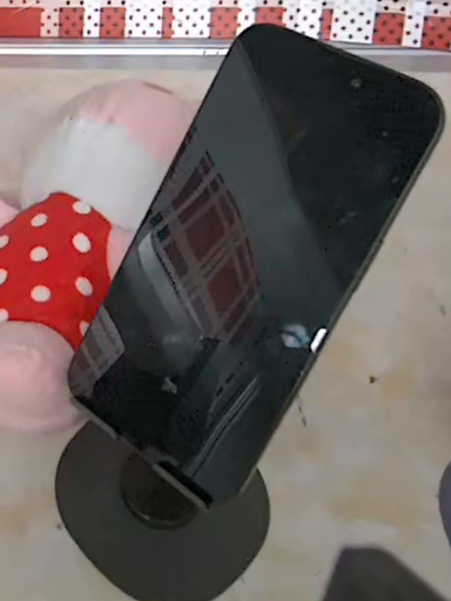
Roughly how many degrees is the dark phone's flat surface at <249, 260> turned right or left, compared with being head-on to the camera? 14° left
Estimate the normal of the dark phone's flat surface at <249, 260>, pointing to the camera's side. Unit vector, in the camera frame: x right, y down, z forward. (-0.26, 0.01, -0.97)
